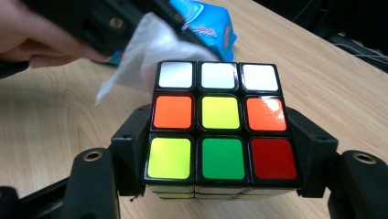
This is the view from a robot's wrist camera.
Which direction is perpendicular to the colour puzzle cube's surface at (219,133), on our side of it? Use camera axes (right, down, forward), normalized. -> x=0.01, y=-0.47, z=-0.88
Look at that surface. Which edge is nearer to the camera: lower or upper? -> lower
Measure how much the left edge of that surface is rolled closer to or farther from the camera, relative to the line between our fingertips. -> 0°
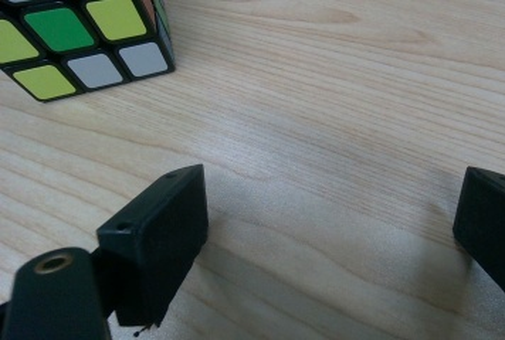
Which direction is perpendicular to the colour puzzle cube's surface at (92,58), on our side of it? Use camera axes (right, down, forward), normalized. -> x=0.24, y=0.82, z=-0.52
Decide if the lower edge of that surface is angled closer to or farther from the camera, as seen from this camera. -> farther
